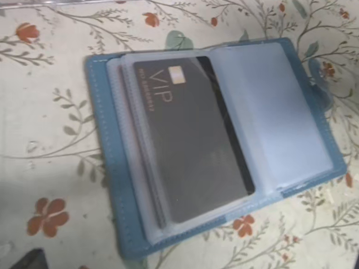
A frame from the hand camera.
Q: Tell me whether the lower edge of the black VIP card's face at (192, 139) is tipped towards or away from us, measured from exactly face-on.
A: towards
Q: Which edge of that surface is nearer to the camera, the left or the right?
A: left
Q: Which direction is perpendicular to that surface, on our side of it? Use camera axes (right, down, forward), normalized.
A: (0.39, -0.32, -0.86)
